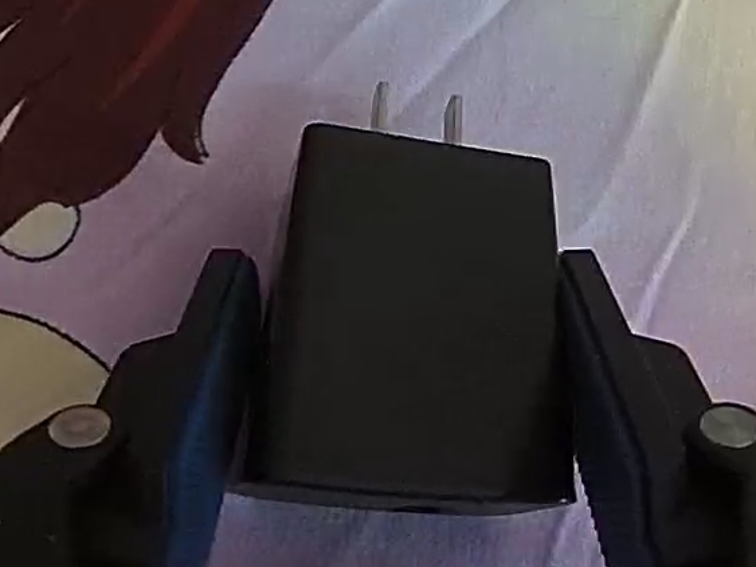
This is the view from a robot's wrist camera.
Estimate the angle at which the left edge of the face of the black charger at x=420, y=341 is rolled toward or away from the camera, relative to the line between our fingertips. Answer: toward by 10 deg
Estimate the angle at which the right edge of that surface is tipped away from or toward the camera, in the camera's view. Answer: away by 13 deg
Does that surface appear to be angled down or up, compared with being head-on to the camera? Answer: up
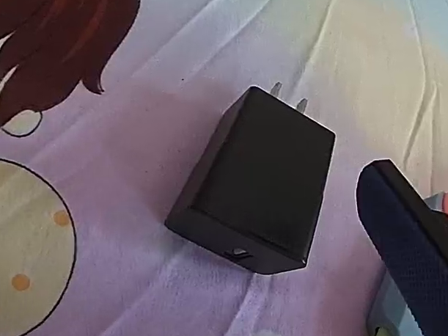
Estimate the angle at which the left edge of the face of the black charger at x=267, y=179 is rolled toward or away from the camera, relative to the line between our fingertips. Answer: toward by 16 deg
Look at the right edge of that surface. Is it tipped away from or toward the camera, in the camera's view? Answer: away
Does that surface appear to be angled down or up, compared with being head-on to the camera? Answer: up
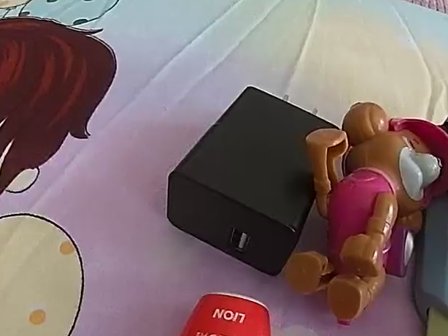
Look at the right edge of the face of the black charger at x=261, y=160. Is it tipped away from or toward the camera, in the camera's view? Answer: away
